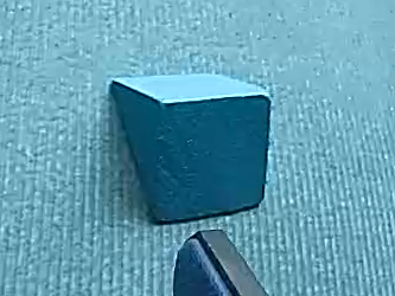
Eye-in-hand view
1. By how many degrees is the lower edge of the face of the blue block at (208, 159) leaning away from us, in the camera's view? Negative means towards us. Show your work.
Normal (right, down, forward): x=0.46, y=0.25, z=-0.85
Result: 18
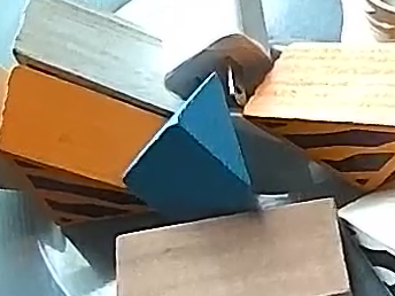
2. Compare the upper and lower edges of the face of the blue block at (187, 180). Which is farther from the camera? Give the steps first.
Normal (right, down, forward): x=-0.38, y=0.49, z=-0.79
Result: the lower edge
